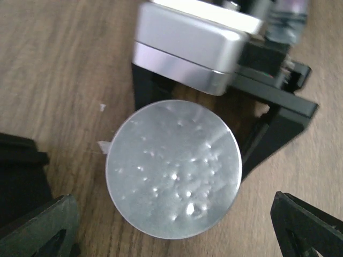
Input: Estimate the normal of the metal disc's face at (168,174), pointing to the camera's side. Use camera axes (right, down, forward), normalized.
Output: x=-0.15, y=-0.27, z=-0.95
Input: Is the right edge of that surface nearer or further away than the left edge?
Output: Nearer.
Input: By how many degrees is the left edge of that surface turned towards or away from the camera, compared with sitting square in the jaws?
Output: Away from the camera by 8 degrees.
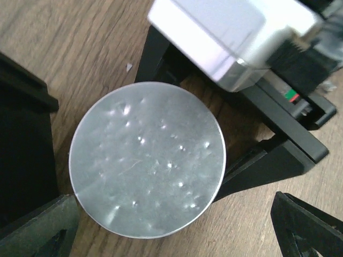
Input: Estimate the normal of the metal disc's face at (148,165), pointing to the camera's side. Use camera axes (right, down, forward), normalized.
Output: x=0.01, y=-0.30, z=-0.95
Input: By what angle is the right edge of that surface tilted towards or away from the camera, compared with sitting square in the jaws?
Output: Away from the camera by 2 degrees.
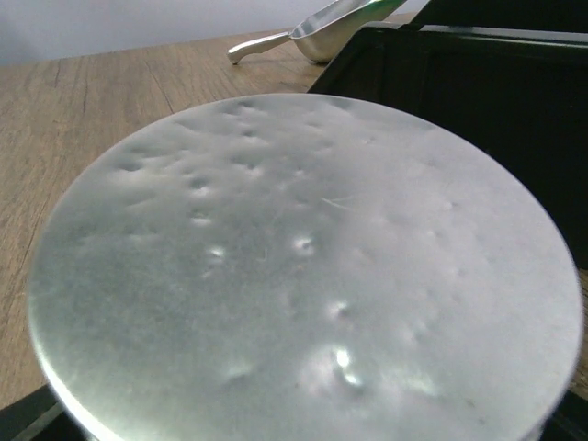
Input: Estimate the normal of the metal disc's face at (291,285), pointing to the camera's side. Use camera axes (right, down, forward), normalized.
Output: x=0.04, y=-0.67, z=-0.75
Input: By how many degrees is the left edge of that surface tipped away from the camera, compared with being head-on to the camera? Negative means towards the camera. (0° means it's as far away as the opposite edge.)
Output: -2
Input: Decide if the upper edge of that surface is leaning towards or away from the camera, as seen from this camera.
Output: Away from the camera.
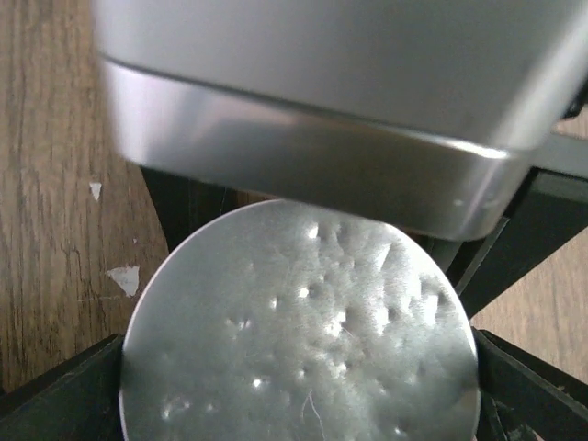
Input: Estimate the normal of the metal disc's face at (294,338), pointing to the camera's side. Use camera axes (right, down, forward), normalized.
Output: x=0.01, y=-0.18, z=-0.98
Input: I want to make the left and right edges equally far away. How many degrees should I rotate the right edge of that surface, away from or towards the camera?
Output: 0 degrees.
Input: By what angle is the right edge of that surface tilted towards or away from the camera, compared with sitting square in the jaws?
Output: Away from the camera by 1 degree.
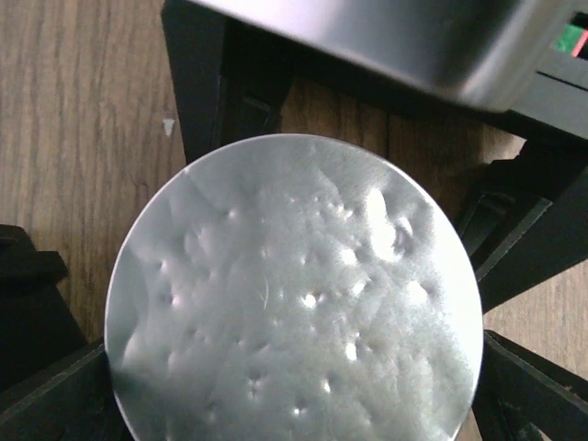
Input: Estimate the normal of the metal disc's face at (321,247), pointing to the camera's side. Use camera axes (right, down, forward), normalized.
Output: x=-0.10, y=-0.15, z=-0.98
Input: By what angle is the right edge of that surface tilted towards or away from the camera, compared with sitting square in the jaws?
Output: Towards the camera by 5 degrees.
